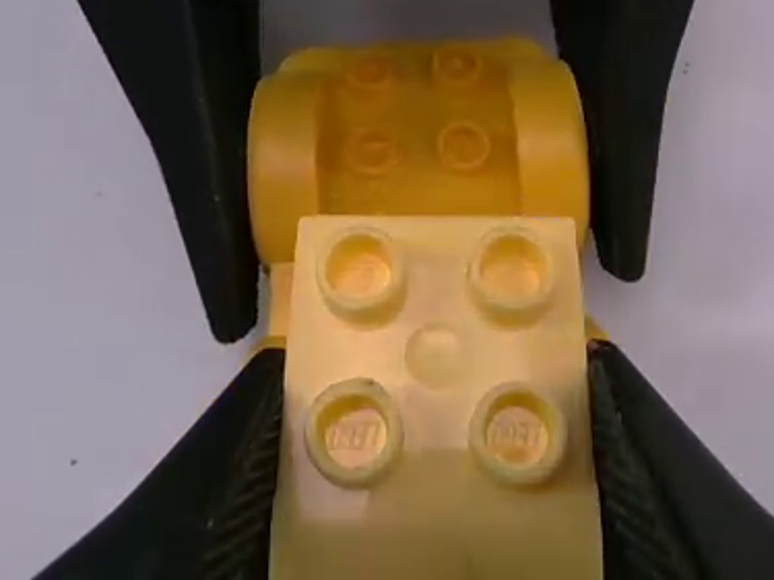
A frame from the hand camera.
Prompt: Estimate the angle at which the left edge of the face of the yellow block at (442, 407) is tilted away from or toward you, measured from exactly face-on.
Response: 0 degrees

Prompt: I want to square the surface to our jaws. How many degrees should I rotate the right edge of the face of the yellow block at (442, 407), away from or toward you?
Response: 0 degrees

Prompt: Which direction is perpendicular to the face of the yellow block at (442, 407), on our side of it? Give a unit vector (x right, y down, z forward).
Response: (-0.06, -0.19, -0.98)

